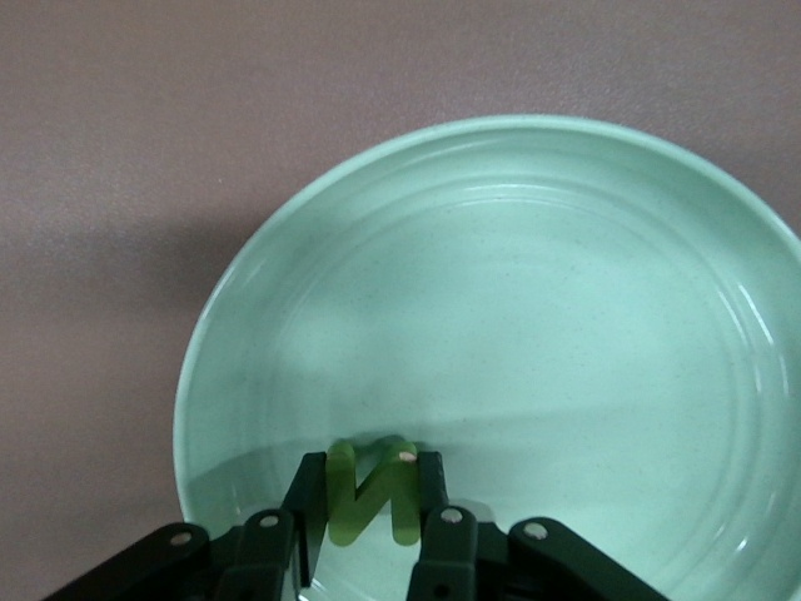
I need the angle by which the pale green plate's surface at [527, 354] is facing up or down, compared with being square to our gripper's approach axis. Down by 5 deg
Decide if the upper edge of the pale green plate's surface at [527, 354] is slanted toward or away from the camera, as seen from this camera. Toward
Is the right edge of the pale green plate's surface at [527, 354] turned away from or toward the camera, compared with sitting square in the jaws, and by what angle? Toward by 3 deg
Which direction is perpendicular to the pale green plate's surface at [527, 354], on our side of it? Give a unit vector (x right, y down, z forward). (-0.05, 0.20, -0.98)
